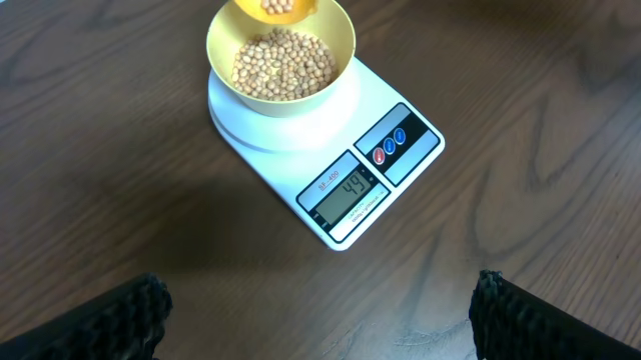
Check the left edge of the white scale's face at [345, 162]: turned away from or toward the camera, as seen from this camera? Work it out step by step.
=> Normal (right, down, forward): (0.09, -0.26, -0.96)
Result: Toward.
